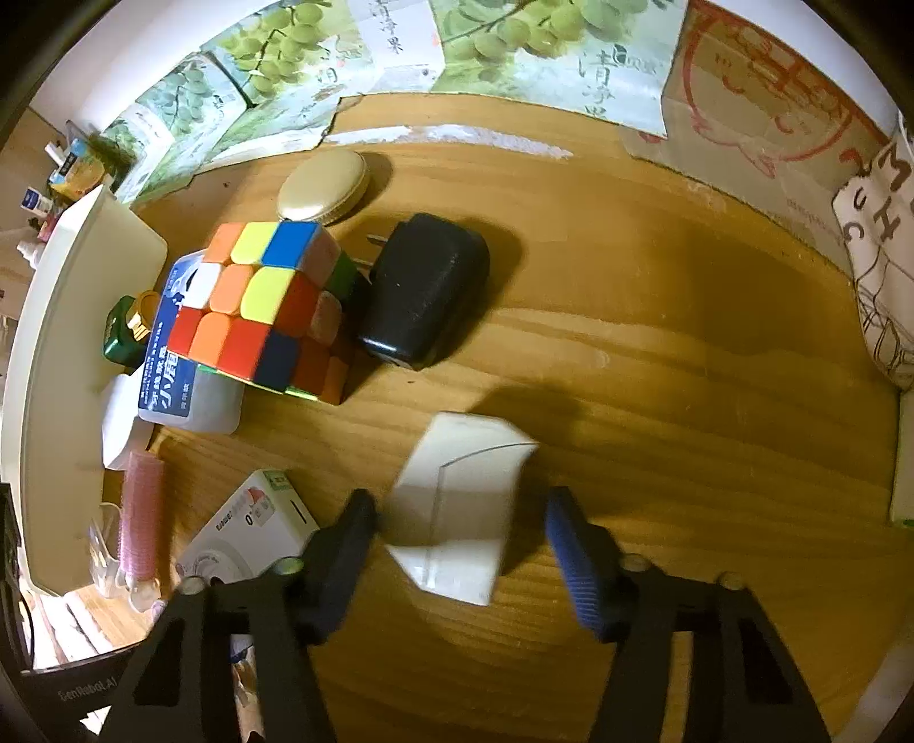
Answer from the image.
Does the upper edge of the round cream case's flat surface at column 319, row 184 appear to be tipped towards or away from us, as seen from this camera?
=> away from us
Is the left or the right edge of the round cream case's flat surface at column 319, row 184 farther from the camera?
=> the left edge
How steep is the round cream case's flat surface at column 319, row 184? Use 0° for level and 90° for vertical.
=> 2 degrees
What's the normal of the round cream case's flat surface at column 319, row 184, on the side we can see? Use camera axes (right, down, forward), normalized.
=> x=-0.15, y=-0.20, z=-0.97
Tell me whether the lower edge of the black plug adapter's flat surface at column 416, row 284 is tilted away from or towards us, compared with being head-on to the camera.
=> towards us
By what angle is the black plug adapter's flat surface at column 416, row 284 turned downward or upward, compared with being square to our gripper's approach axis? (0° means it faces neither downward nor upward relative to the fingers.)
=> 20 degrees upward
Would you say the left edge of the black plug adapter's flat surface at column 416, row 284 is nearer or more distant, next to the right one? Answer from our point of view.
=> more distant
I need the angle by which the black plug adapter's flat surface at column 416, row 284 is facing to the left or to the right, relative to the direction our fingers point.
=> 5 degrees to the left
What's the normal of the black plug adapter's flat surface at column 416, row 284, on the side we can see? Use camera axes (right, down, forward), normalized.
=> x=-0.09, y=-0.18, z=-0.98
